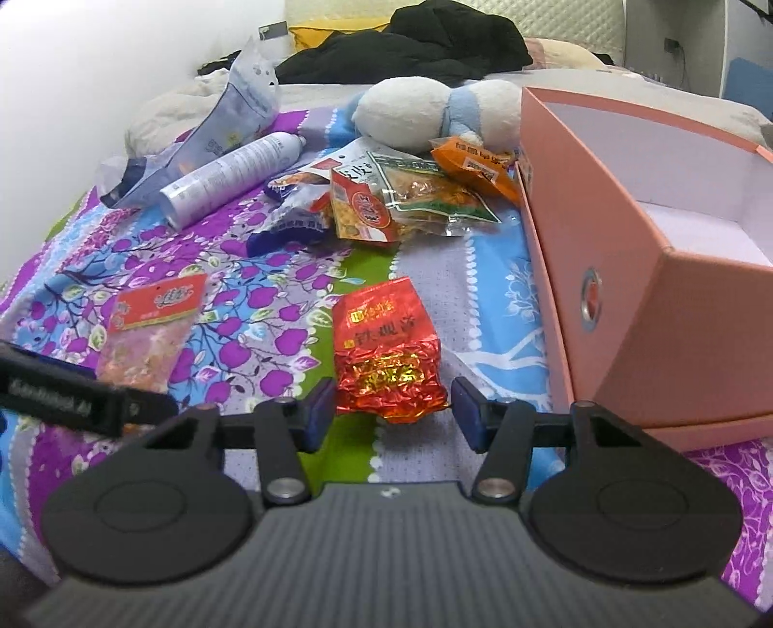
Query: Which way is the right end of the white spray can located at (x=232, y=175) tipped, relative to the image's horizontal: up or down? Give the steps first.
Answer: Ends: right (x=304, y=139); left (x=164, y=217)
Result: Up.
